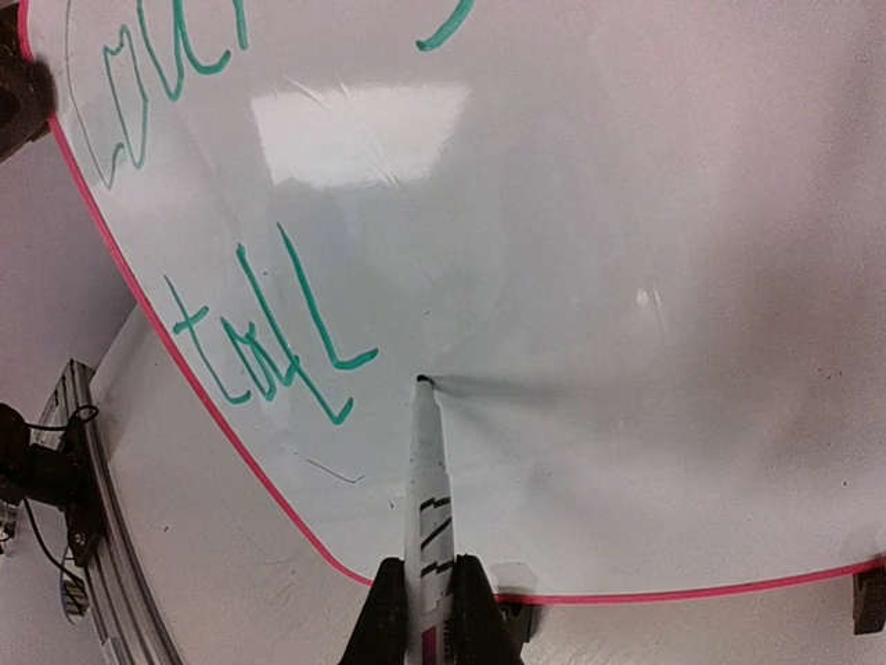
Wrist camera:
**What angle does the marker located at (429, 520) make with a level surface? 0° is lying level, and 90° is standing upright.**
21°

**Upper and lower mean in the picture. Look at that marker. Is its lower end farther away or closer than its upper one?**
Closer

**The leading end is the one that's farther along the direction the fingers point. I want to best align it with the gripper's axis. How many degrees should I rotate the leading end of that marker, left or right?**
Turn it 1° right

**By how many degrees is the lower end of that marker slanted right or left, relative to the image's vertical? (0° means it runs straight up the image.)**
1° right

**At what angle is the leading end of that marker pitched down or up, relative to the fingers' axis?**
9° up

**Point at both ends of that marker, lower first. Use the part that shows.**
(430, 664) and (427, 376)

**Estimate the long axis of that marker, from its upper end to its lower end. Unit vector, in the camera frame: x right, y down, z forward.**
x=0.03, y=0.57, z=-0.82

